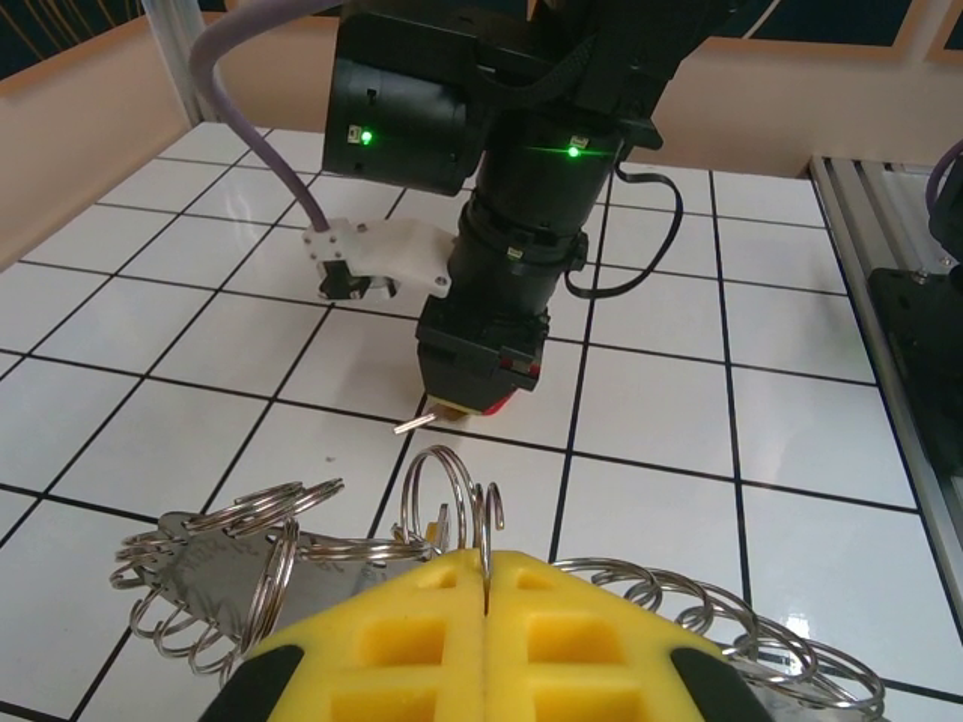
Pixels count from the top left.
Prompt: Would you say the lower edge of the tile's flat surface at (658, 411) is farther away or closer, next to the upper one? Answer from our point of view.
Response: Closer

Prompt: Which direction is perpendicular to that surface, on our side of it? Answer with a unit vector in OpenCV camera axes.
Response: x=-0.01, y=-0.71, z=-0.70

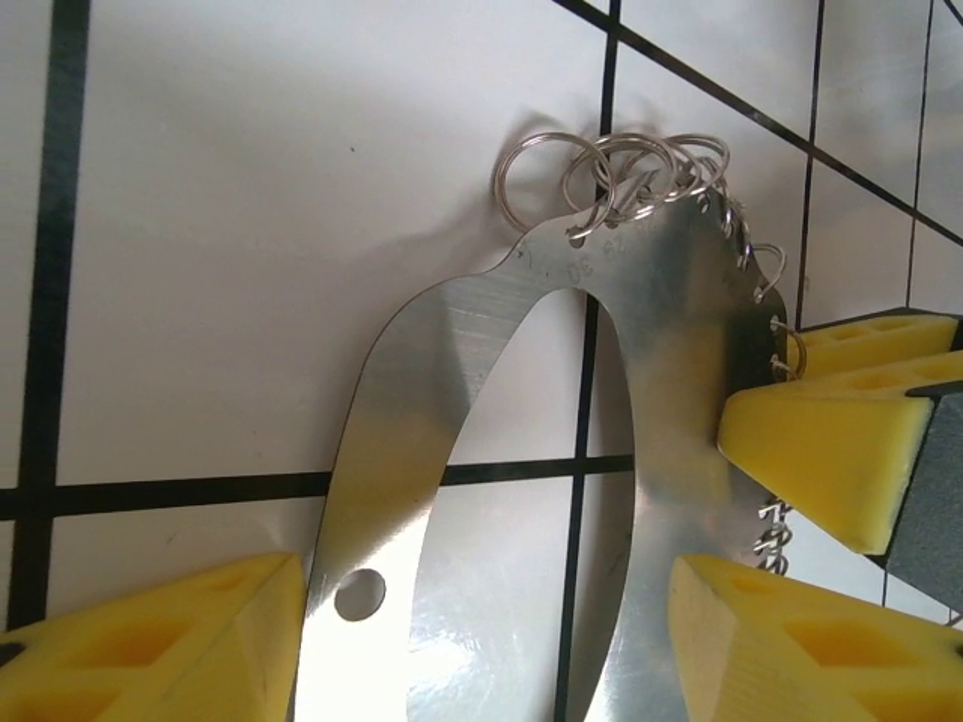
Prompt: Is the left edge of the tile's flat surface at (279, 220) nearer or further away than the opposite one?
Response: Nearer

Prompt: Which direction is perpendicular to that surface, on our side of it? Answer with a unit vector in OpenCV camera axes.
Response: x=0.61, y=0.05, z=-0.79

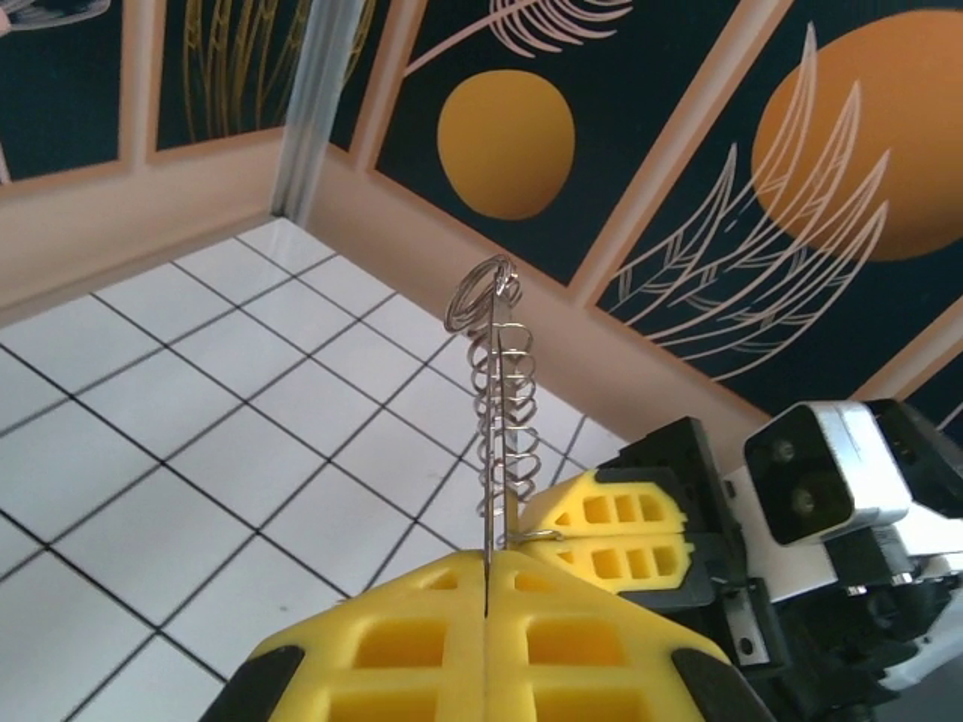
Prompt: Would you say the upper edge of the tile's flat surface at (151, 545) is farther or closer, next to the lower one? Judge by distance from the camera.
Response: Farther

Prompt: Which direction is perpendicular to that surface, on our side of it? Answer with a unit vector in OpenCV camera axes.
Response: x=0.40, y=-0.71, z=-0.59

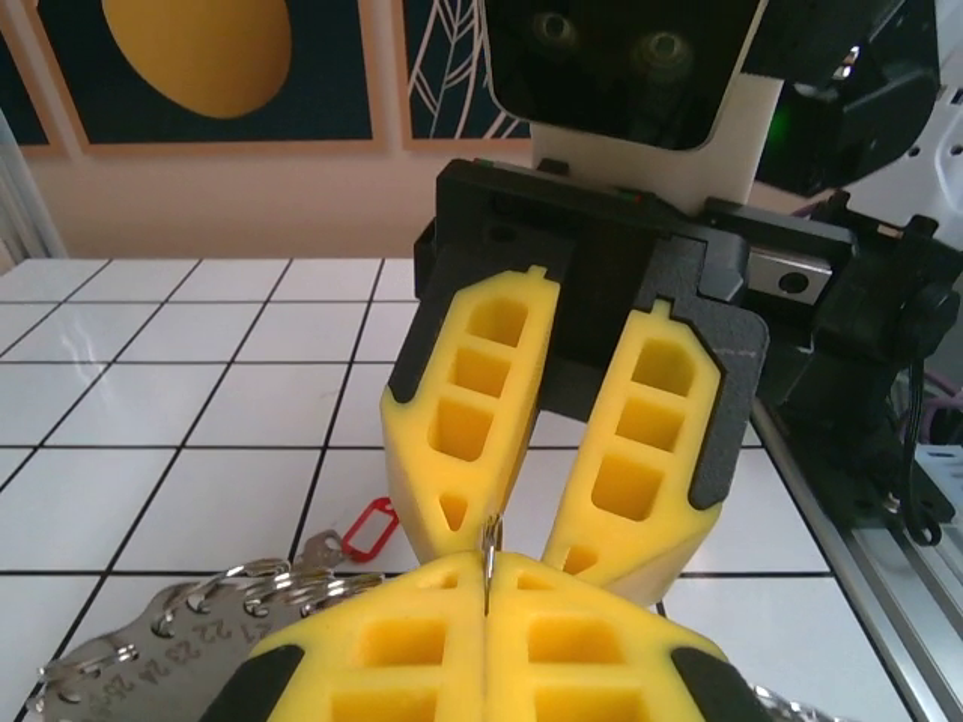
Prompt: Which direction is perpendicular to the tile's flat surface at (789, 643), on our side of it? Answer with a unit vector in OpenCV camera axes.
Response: x=-0.01, y=-0.82, z=-0.58

